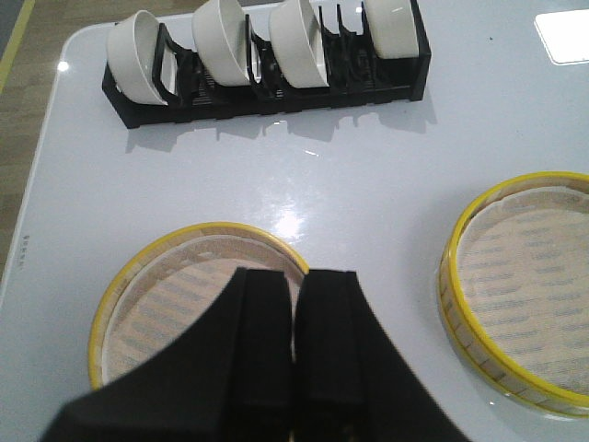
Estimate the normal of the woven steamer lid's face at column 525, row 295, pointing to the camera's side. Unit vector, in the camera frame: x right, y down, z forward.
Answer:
x=-0.10, y=-0.47, z=-0.88
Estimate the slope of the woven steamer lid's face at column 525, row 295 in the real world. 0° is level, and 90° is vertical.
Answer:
1°
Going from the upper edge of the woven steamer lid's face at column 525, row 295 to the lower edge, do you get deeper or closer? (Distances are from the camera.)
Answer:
Closer
